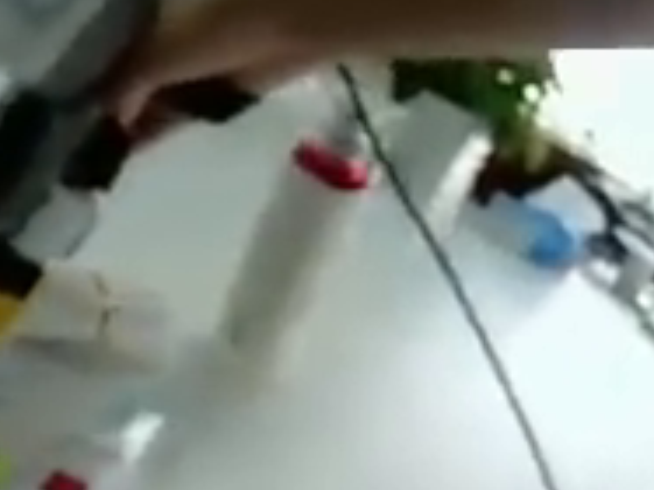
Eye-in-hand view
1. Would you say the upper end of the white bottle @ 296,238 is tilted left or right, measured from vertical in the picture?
right
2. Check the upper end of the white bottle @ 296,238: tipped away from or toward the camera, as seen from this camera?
toward
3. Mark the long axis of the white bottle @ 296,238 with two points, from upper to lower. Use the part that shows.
351,115 and 237,361
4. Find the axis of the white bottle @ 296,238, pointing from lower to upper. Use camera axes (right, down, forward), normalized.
x=0.43, y=-0.86, z=-0.27
